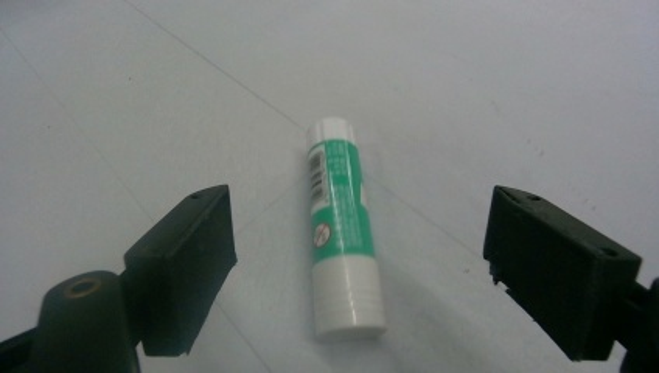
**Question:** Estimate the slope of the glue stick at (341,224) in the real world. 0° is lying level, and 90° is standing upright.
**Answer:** 1°

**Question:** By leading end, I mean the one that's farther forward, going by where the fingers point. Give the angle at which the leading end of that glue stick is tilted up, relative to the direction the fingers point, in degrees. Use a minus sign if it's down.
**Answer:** 40

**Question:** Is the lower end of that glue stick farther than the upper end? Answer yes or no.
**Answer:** no

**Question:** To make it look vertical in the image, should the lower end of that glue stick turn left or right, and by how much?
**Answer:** turn it left by 5°

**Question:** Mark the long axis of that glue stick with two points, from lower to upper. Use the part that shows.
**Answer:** (351,338) and (331,118)

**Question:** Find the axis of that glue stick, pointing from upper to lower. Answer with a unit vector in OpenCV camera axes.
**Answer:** (0.06, 0.84, -0.53)

